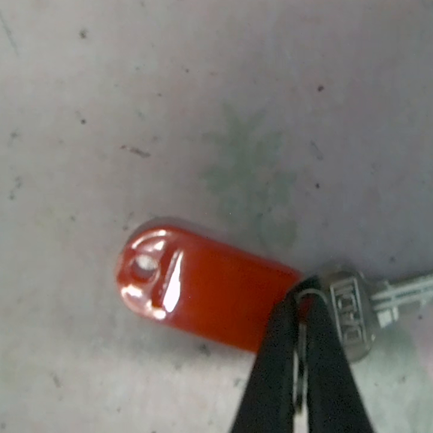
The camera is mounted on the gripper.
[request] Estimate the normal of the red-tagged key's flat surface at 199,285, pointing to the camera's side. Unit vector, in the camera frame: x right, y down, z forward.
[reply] x=-0.16, y=0.39, z=-0.91
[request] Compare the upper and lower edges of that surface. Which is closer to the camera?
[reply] The upper edge
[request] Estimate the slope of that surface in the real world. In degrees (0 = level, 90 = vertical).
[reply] 3°
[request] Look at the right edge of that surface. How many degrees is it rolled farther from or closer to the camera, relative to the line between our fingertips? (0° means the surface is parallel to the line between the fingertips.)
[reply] 1° farther from the camera
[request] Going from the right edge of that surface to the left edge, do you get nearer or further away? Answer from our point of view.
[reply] Further away
